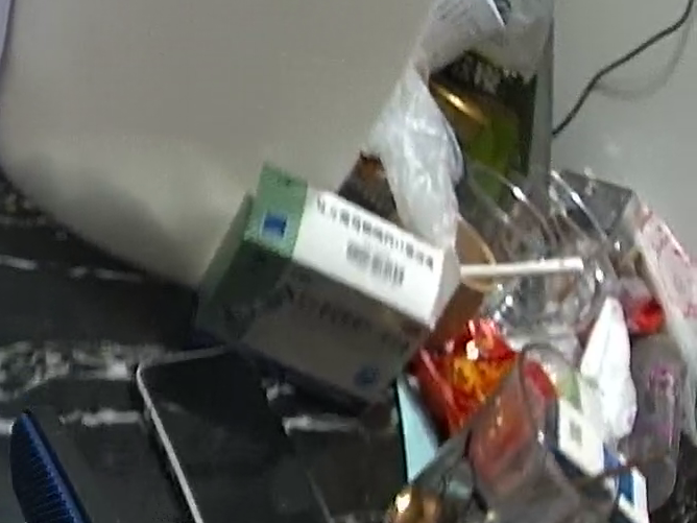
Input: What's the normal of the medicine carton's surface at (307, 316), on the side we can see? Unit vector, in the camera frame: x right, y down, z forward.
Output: (0.11, 0.59, -0.80)
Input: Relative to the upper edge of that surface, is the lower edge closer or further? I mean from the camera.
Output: further
